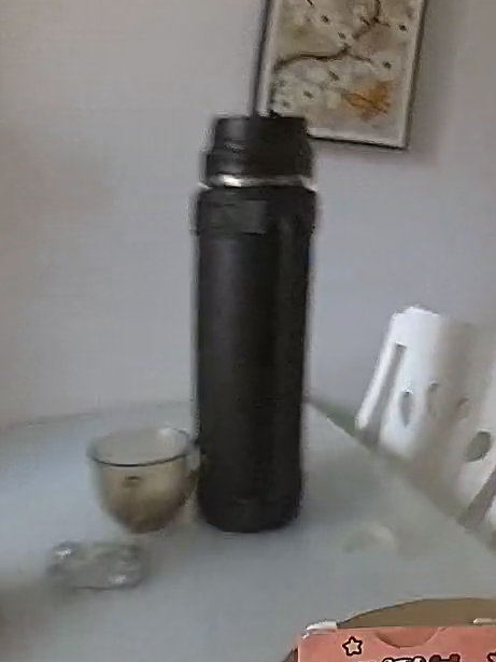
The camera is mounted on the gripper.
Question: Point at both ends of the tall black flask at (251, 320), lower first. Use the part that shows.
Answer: (246, 533) and (269, 110)

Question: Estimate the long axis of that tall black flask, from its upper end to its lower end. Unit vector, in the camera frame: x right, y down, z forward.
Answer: x=-0.03, y=0.99, z=0.15

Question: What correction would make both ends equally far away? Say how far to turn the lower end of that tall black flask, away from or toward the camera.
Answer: Turn it 9 degrees toward the camera

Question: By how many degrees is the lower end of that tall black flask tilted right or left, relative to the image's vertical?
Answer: 3 degrees left

